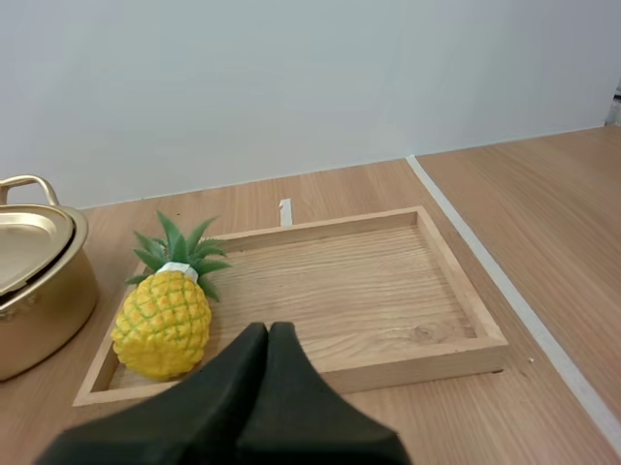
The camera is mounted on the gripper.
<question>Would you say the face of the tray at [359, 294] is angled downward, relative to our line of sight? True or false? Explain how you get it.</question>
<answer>Normal (right, down, forward): x=-0.14, y=-0.80, z=-0.58
Result: false</answer>
